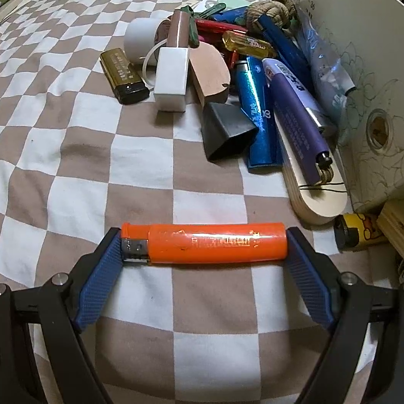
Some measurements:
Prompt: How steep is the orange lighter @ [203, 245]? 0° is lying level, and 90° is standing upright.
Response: 2 degrees

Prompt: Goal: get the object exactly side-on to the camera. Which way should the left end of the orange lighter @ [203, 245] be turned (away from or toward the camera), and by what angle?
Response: Turn it away from the camera by 1 degree

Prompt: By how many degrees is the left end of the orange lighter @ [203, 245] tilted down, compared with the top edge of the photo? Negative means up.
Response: 1

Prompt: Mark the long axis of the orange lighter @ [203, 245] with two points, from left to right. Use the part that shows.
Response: [120, 243] and [287, 241]

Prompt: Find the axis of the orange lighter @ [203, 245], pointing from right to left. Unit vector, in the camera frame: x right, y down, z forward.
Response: (-1.00, 0.01, 0.00)

